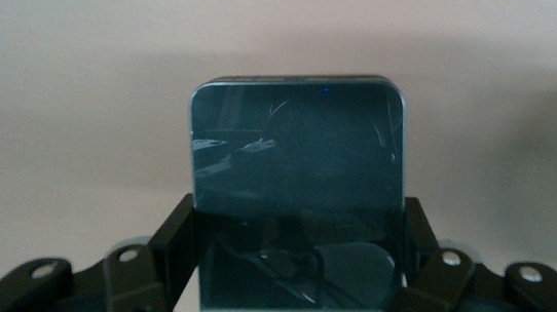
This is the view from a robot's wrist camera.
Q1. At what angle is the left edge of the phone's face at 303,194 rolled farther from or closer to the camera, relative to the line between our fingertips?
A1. farther by 2°

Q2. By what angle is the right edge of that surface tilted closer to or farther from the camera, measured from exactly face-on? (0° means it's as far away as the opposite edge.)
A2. closer by 6°

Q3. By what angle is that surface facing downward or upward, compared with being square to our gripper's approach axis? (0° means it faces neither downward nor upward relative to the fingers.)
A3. up by 5°

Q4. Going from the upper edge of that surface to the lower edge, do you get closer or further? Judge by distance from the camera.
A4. further

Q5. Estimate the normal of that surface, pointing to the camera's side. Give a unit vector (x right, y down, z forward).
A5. x=-0.16, y=0.24, z=-0.96

